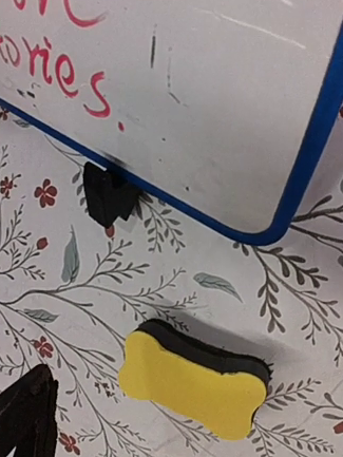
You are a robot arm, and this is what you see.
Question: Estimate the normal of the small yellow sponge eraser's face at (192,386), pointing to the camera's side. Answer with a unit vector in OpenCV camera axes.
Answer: x=-0.38, y=0.07, z=-0.92

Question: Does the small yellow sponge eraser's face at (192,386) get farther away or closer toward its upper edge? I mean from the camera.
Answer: Closer.

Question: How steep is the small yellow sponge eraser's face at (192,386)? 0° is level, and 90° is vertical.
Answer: 1°.

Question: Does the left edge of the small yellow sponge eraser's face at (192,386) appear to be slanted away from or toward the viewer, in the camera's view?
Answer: Away.

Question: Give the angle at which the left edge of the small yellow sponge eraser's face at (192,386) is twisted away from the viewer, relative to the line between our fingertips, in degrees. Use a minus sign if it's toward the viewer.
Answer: 17

